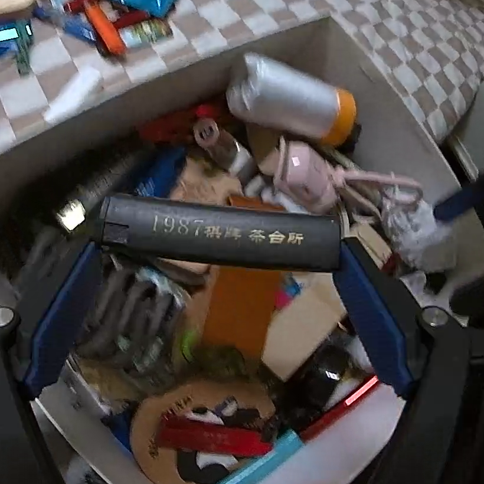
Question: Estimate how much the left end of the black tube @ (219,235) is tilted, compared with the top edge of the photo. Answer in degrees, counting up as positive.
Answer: 8

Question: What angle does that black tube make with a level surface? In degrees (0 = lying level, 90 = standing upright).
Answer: 14°.

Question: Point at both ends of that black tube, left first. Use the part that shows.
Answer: (98,216) and (340,248)

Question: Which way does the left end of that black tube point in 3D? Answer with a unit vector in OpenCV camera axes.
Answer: (-0.99, -0.13, -0.04)

